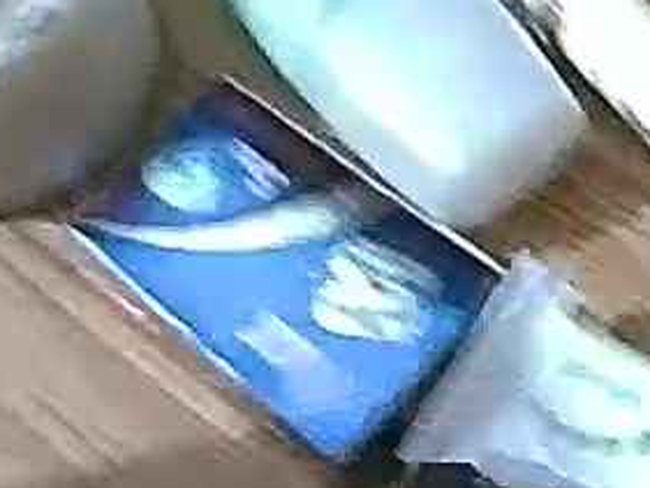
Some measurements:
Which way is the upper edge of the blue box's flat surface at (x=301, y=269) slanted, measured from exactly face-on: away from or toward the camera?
away from the camera
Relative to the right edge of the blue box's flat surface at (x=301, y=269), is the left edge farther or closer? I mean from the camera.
farther
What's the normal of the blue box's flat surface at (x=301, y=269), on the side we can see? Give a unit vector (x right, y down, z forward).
[-0.31, -0.50, -0.81]
